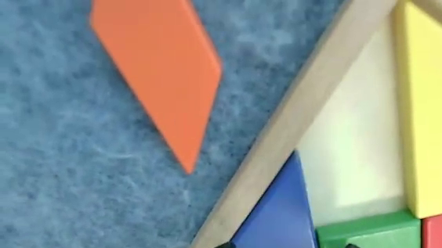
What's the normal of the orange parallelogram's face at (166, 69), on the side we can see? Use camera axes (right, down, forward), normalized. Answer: (-0.10, 0.34, -0.94)
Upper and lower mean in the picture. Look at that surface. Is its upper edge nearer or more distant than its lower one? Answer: nearer
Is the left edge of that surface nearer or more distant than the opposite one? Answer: more distant
